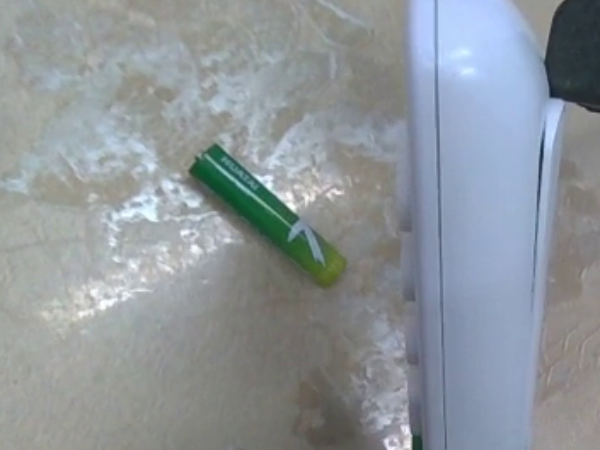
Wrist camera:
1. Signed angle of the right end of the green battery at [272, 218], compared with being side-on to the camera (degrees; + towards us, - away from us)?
2
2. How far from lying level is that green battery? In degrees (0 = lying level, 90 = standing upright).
1°
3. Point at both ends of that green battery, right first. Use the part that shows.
[339, 275] and [199, 155]
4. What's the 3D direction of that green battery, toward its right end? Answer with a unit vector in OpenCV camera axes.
[0.75, 0.66, 0.01]
